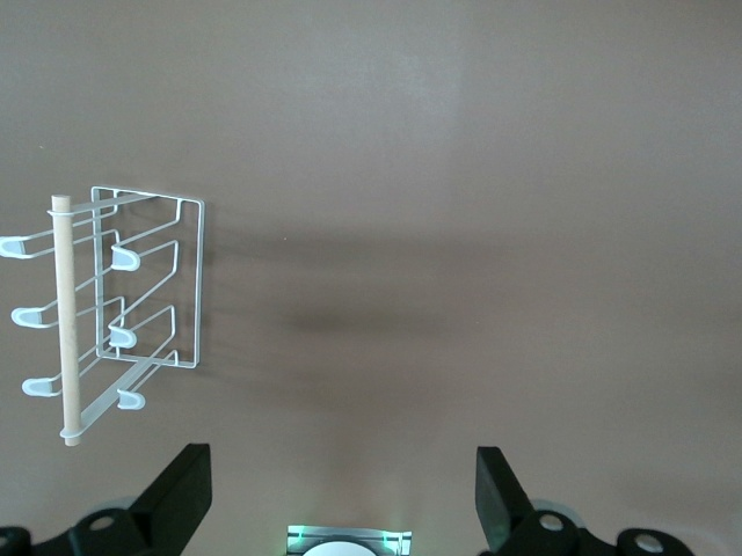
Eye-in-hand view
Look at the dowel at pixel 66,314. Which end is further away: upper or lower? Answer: Lower.
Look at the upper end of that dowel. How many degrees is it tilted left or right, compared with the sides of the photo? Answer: 3° left.
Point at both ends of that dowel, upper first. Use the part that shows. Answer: 61,195 and 72,434
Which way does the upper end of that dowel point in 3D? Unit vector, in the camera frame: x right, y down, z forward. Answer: [0.15, -0.95, -0.27]
